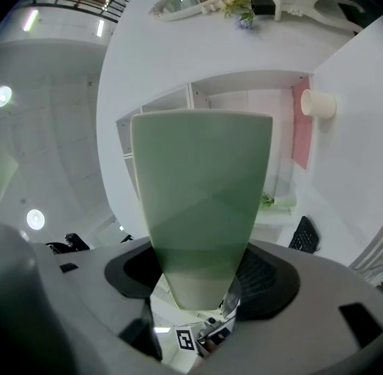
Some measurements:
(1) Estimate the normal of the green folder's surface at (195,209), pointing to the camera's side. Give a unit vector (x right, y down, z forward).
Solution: (-0.11, 0.33, -0.94)
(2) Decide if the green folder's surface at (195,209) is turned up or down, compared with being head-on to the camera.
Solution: down
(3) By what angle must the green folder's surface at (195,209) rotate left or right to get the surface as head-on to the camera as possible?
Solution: turn it 5 degrees right
